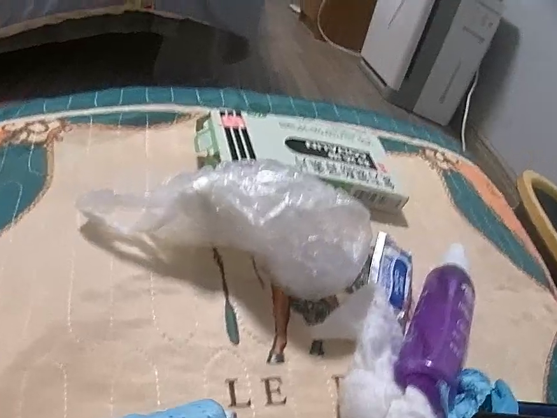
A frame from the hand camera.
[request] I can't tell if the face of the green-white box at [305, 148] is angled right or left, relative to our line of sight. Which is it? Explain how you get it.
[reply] Normal (right, down, forward): [0.27, -0.70, -0.66]
Result: right
